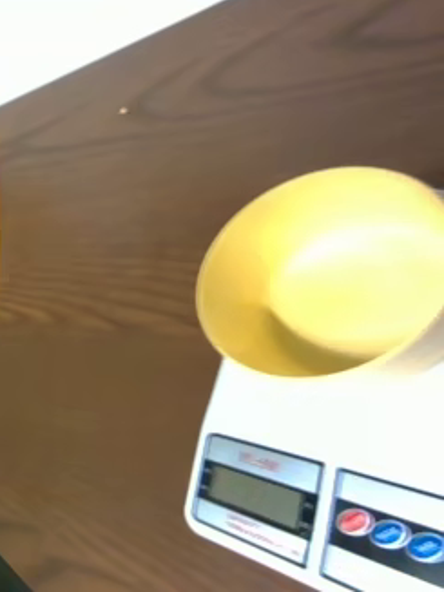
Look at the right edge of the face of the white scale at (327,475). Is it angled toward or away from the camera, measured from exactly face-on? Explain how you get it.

Normal (right, down, forward): x=-0.57, y=-0.29, z=-0.77
Result: toward

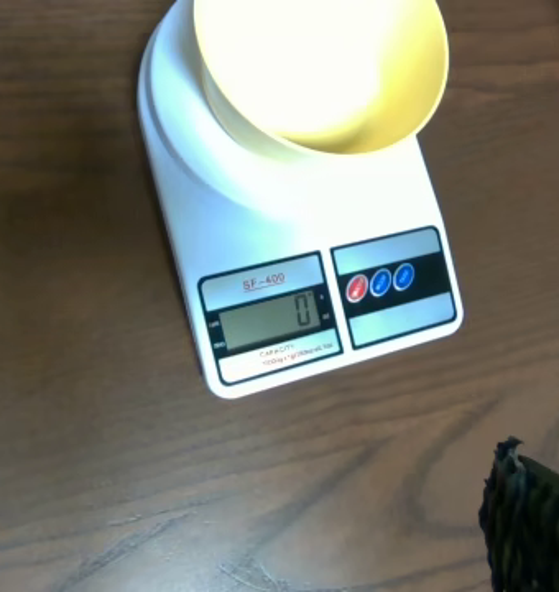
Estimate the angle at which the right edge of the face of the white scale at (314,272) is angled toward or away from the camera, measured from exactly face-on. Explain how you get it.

Normal (right, down, forward): x=0.32, y=-0.07, z=-0.94
Result: away by 23°

